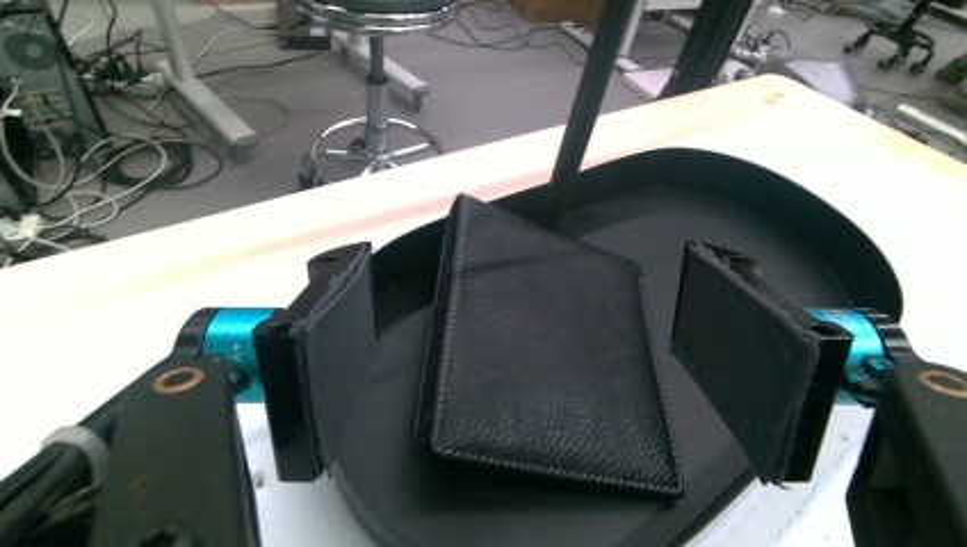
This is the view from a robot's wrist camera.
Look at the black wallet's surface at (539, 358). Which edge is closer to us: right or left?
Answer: Left.
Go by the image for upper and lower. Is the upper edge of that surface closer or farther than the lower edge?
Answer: Farther.
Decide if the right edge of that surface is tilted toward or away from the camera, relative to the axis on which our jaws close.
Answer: Away.
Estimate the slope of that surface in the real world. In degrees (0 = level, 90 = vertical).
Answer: 19 degrees.
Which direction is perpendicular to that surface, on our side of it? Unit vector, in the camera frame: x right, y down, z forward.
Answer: [0.38, -0.53, -0.75]
